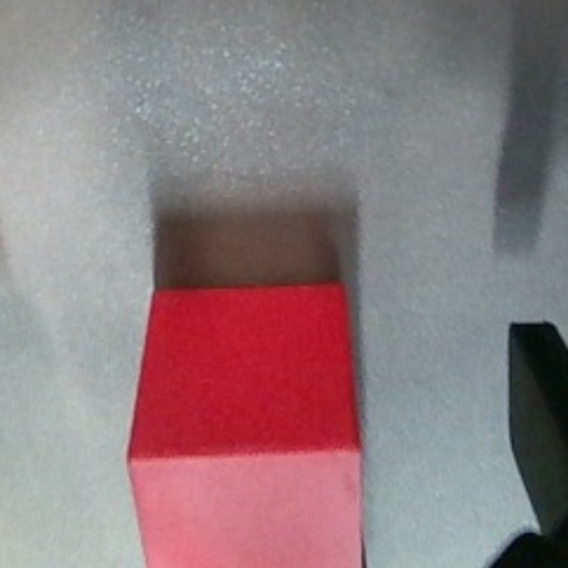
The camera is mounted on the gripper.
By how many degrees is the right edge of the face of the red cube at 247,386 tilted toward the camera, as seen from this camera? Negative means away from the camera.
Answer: 5
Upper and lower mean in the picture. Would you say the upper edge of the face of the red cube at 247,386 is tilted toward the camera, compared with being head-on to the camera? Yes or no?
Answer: No
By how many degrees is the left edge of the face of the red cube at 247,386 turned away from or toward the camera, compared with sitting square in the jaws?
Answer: 1 degree away
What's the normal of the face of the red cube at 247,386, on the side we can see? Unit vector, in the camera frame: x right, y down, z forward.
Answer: [-0.04, -0.78, -0.62]
